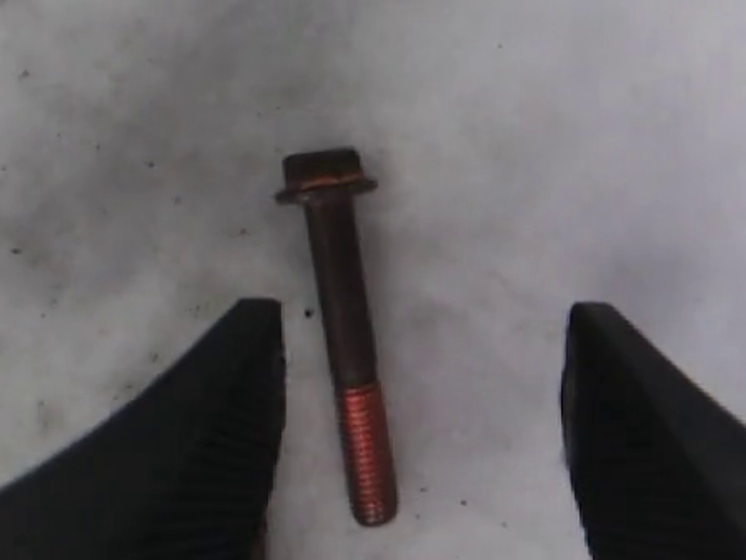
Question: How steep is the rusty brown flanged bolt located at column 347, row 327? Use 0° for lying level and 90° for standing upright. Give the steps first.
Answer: Ends: lower column 379, row 525; upper column 318, row 150
Axis, upper to lower (right, down, forward): x=0.17, y=0.97, z=0.17
Up: x=0.15, y=0.07, z=-0.99
Result: 4 degrees

